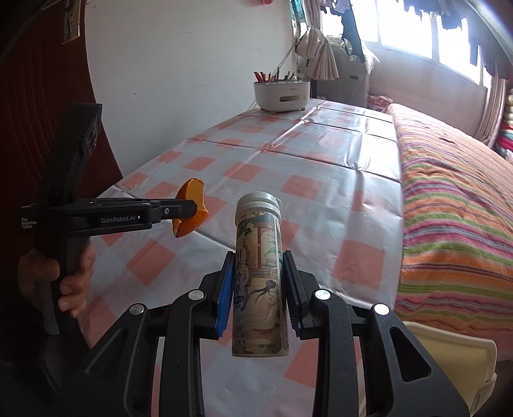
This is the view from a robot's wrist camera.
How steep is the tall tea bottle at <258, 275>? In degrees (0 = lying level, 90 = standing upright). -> 12°
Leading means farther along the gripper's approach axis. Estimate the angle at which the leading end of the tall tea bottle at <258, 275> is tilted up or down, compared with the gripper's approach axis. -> up by 39°
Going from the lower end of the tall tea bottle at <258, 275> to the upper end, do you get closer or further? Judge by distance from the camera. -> further
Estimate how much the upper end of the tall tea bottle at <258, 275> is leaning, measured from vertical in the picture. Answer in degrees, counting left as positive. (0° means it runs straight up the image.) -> 0
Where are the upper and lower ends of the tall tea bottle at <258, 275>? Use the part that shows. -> <258, 191> and <258, 357>
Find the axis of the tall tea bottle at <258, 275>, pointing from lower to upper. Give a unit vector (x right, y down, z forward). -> x=0.01, y=-0.80, z=0.60
